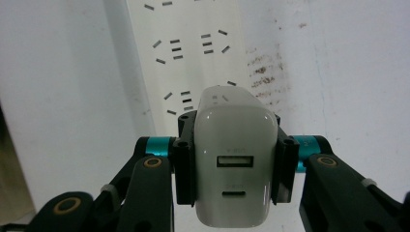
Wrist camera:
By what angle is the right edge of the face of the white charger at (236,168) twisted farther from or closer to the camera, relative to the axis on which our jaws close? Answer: 1° farther.
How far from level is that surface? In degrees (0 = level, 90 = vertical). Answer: 9°.
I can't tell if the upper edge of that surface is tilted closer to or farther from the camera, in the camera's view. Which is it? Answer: Closer.
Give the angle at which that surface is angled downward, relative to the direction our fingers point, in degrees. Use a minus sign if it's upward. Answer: -3
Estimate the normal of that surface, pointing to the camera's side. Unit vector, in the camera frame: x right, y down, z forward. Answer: [0.02, 0.25, -0.97]
